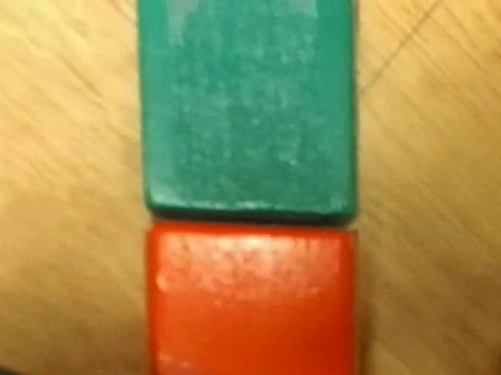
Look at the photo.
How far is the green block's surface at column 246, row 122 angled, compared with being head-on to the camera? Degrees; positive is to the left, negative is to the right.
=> -2
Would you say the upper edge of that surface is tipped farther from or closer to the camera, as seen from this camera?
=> Farther
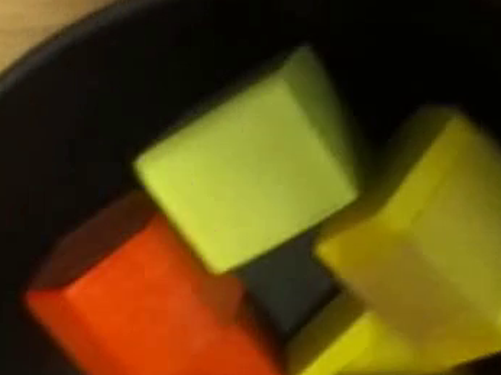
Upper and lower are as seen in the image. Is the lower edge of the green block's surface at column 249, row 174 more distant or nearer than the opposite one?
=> More distant
